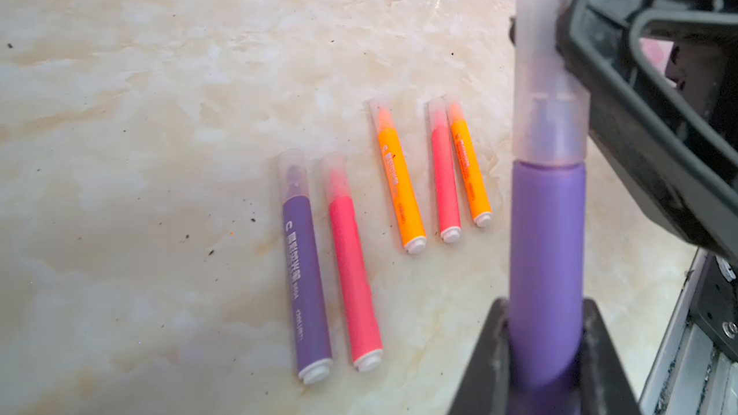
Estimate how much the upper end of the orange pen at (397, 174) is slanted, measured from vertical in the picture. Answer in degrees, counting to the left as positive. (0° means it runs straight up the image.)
15
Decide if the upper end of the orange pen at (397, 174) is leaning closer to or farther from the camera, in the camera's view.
Farther from the camera.
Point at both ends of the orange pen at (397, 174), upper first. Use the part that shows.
(377, 98) and (418, 253)
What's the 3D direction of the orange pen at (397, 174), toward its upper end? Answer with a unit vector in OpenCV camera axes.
(-0.21, -0.84, 0.50)
